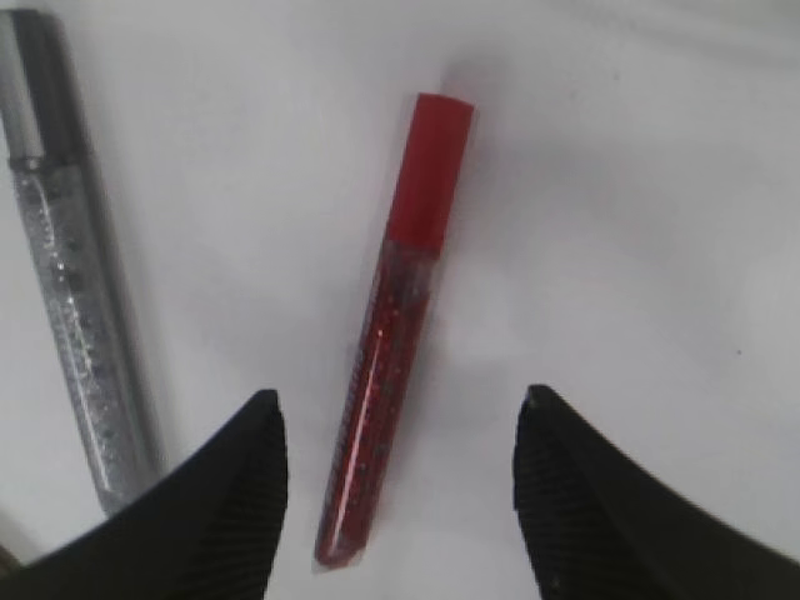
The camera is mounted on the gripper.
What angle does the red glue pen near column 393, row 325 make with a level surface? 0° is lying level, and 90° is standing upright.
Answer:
1 deg
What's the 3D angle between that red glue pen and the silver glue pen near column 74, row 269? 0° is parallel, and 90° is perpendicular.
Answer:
17 deg
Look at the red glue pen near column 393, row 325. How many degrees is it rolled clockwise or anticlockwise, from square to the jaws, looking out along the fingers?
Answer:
clockwise by 13 deg
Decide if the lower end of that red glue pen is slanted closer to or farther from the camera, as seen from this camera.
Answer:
farther
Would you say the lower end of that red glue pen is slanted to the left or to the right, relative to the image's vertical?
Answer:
left
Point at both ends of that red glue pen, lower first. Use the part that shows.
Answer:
column 332, row 569 and column 449, row 97
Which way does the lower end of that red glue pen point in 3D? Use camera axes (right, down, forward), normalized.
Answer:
(-0.22, 0.91, 0.35)
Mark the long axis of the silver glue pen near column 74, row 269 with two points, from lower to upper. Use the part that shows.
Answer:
column 128, row 507 and column 17, row 10
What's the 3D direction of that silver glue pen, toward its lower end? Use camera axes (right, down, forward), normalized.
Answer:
(0.07, 0.95, 0.32)
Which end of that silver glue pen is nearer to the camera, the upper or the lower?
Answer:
upper
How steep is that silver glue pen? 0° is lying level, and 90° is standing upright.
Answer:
2 deg
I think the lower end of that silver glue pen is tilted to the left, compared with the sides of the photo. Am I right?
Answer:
nope
